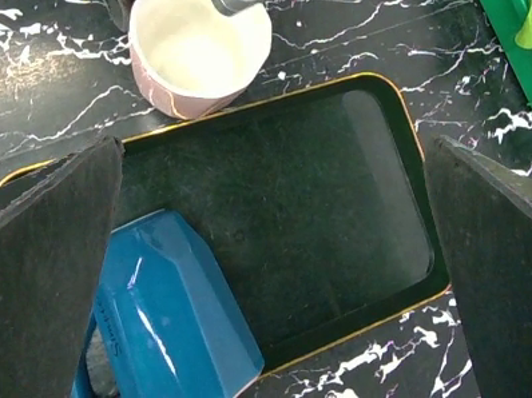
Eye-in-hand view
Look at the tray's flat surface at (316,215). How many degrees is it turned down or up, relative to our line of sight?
0°
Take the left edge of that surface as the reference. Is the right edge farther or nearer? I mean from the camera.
Farther
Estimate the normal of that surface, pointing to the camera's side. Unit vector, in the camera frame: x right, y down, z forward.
(0.23, -0.03, -0.97)
